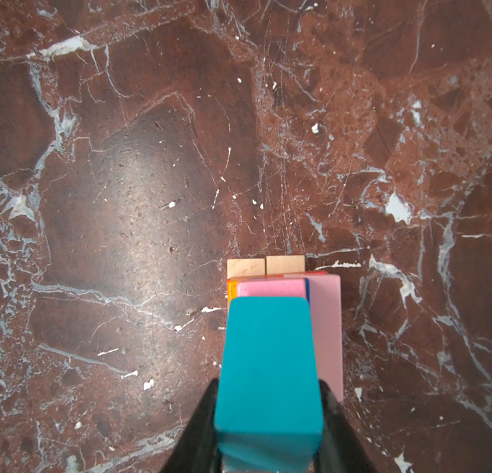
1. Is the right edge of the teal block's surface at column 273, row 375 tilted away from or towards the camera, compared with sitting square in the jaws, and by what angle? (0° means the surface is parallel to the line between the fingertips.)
0 deg
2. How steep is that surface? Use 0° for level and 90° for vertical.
48 deg
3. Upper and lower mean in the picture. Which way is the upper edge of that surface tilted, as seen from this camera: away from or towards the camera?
Away
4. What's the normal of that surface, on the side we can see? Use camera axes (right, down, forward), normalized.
[-0.03, -0.79, -0.62]
